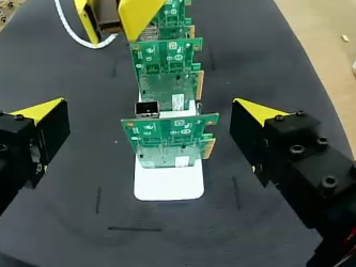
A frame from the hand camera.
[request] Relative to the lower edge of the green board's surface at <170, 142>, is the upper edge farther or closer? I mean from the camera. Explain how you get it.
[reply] Normal (right, down, forward): (0.07, 0.90, -0.42)
Result: Closer.
